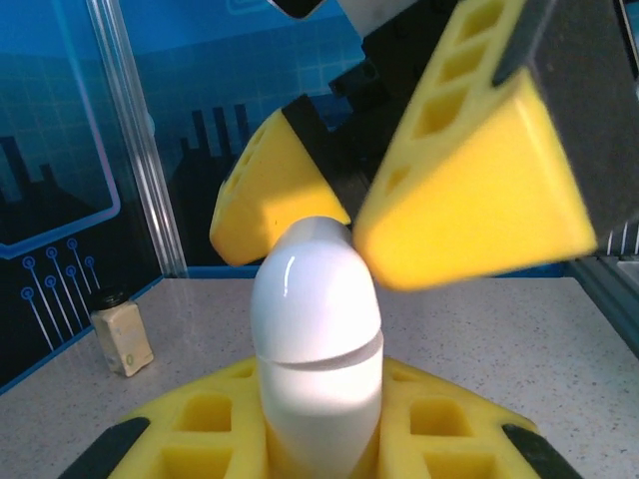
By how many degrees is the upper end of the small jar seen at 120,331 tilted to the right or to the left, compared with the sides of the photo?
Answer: left by 20°
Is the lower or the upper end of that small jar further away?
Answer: lower
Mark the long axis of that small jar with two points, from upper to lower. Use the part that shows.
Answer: 105,289 and 136,374
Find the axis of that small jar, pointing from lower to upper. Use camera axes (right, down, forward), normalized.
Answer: x=-0.15, y=-0.94, z=-0.31
